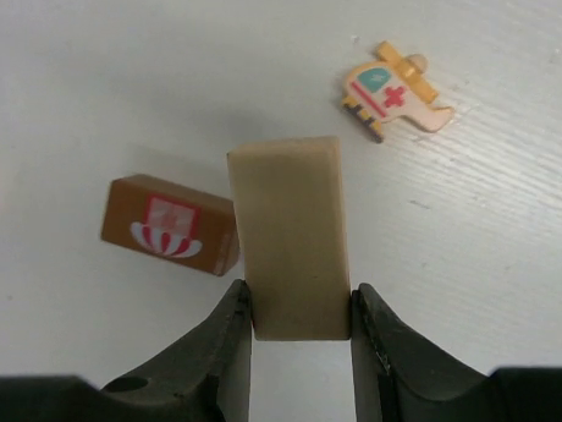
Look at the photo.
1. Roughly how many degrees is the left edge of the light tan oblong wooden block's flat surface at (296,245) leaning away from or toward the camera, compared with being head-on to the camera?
7 degrees away
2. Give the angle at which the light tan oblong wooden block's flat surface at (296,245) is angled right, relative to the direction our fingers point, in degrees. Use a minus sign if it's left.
-7
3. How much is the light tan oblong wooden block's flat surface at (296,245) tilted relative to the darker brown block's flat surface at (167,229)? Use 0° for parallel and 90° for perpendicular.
6 degrees
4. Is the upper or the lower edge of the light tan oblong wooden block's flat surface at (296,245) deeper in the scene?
lower
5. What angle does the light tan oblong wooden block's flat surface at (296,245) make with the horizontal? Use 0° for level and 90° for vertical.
6 degrees
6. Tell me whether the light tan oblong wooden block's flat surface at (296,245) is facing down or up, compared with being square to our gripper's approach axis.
up
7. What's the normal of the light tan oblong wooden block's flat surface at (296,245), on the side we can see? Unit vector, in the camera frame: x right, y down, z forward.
(-0.15, 0.25, -0.96)
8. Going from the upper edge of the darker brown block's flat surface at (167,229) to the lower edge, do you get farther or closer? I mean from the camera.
farther
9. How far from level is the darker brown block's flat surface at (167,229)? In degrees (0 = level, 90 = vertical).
1 degree
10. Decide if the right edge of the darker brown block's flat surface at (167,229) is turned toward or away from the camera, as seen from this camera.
toward
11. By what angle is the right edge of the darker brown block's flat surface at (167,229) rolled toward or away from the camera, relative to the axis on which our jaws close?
5 degrees toward
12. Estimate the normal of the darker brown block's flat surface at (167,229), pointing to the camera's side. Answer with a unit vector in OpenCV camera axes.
(-0.15, 0.15, -0.98)
